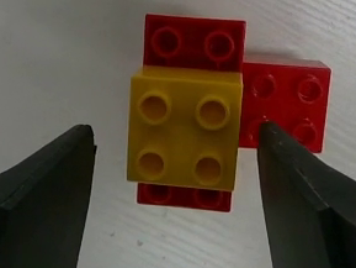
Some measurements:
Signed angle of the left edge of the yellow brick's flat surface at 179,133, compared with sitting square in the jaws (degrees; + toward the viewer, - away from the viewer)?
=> -4
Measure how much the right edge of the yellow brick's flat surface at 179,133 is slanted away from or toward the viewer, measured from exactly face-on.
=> 6° toward.
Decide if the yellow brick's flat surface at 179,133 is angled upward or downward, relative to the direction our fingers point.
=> Up.
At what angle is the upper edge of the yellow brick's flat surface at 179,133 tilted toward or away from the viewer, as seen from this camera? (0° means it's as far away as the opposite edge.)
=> 17° toward.
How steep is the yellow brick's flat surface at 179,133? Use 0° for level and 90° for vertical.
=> 2°.
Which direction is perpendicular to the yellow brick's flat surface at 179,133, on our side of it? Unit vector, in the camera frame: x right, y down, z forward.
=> x=-0.11, y=0.29, z=-0.95
